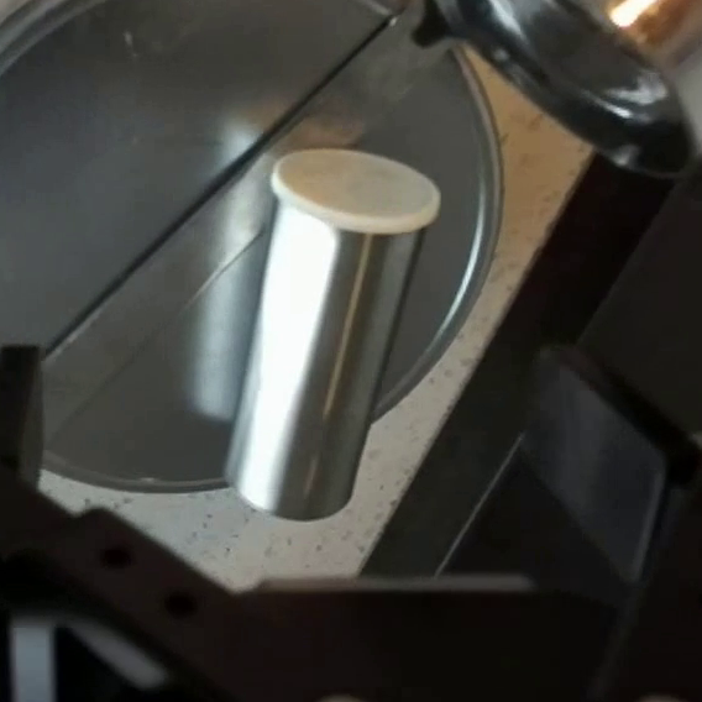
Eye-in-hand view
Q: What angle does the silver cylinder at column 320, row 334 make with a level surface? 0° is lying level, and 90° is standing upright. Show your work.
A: Ends: upper column 362, row 152; lower column 279, row 516
Axis, lower to upper (right, down, forward): [0.21, -0.84, -0.51]
Up: [0.32, 0.53, -0.78]
Result: 1°
